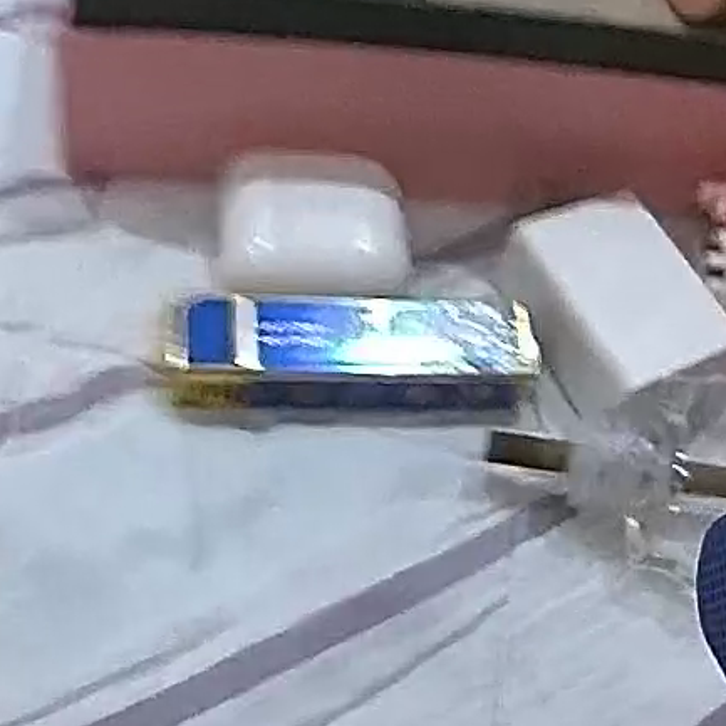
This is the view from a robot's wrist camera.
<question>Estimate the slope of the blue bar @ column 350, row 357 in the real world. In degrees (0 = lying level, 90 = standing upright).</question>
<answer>1°</answer>
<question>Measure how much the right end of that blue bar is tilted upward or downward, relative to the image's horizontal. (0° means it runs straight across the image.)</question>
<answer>downward by 1°</answer>
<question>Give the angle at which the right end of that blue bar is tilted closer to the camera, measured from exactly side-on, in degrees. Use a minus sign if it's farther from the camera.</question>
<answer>-13</answer>
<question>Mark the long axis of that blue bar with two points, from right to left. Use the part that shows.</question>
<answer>column 539, row 359 and column 162, row 353</answer>
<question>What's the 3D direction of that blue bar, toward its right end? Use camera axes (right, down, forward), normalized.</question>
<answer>x=0.97, y=0.02, z=0.23</answer>
